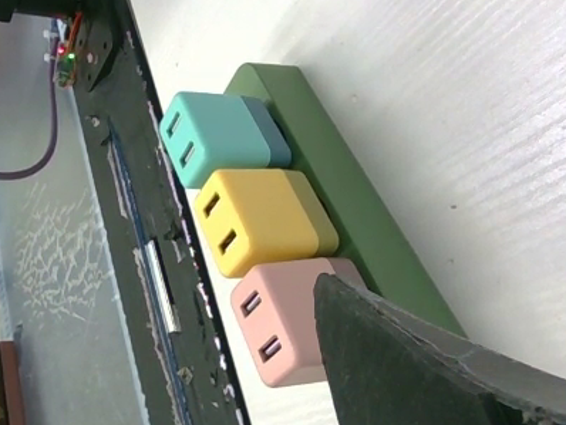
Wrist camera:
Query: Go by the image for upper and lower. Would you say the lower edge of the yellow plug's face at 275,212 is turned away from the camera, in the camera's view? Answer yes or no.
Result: no
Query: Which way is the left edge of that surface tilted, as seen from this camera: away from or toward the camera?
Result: toward
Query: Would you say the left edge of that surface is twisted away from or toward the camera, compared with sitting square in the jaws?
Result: toward
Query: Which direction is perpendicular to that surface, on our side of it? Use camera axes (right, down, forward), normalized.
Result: (0.48, -0.61, -0.63)
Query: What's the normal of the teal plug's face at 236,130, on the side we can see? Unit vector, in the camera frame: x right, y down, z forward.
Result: (0.48, -0.61, -0.62)
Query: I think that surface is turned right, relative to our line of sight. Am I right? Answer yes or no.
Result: yes
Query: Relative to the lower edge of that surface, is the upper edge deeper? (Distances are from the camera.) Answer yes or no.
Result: yes
